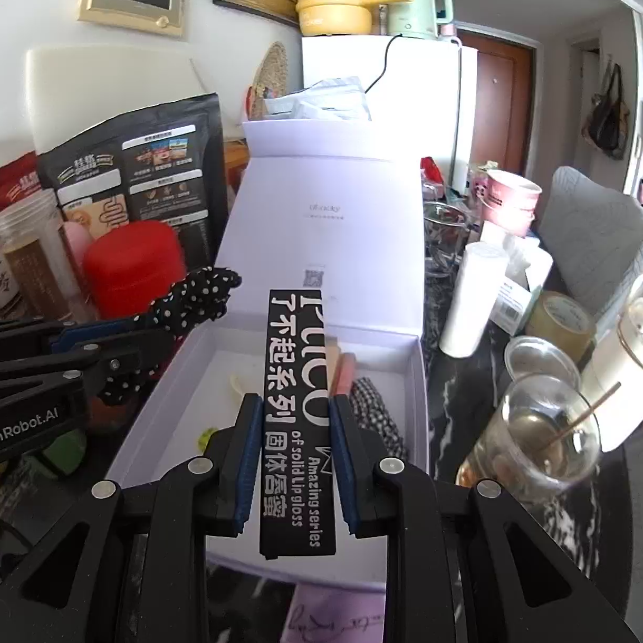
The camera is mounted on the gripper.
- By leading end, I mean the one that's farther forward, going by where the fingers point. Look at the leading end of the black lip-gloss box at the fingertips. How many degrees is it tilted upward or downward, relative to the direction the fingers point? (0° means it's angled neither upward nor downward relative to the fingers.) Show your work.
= Ends: upper (295, 289); lower (297, 559)
Axis, lower to upper (right, down, forward): (-0.06, -0.77, 0.64)
Fingers: (-0.08, -0.27, 0.96)
Result: 35 deg up
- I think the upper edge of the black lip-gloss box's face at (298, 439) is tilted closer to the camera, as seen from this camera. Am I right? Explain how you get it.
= Normal (right, down, forward): (0.03, -0.63, -0.77)
Result: No
